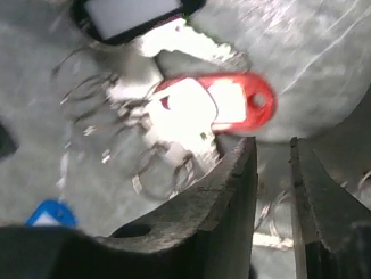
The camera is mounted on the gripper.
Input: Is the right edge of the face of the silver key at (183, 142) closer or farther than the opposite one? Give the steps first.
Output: Normal (right, down, forward): [-0.46, 0.60, -0.66]
Result: Closer.
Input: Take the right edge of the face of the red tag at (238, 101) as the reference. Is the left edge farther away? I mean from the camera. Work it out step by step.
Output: Normal (right, down, forward): [-0.45, 0.36, -0.82]
Result: Yep.
